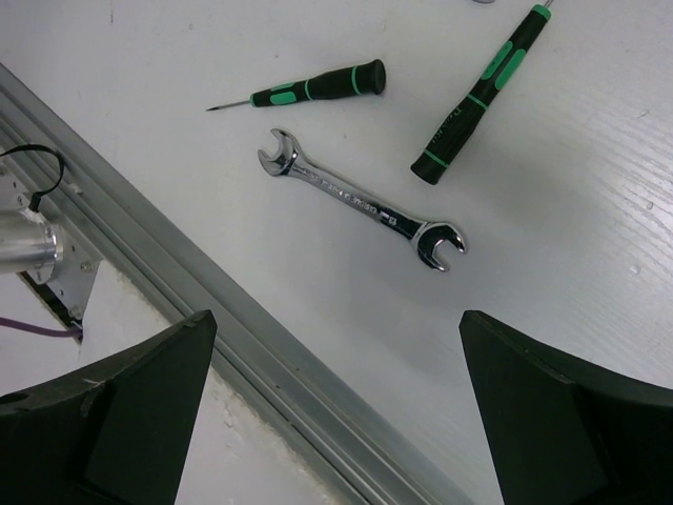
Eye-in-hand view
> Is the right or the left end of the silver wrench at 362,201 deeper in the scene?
Left
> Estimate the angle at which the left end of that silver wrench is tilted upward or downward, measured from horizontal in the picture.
29° up
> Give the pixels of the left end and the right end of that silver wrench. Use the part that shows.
261,145 and 462,257
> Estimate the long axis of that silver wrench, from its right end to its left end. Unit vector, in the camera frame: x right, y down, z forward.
x=-0.78, y=-0.50, z=0.38
